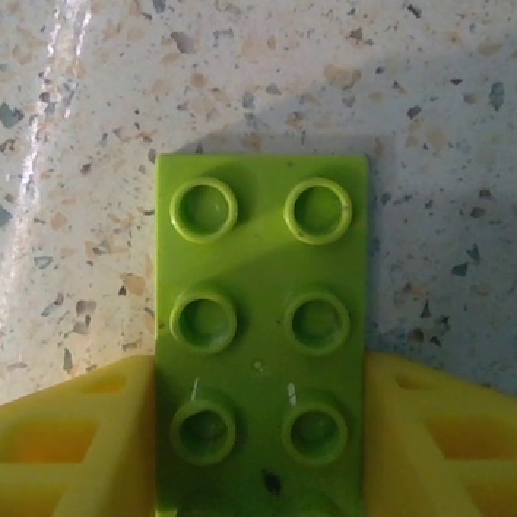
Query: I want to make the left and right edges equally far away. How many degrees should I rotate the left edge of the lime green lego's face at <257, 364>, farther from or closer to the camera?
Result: turn it 4° closer to the camera
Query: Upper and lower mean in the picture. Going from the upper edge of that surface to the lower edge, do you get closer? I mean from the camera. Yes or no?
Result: no
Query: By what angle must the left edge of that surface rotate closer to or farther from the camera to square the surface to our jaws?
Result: turn it 4° closer to the camera
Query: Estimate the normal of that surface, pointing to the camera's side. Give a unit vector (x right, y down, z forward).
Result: [-0.06, 0.13, -0.99]
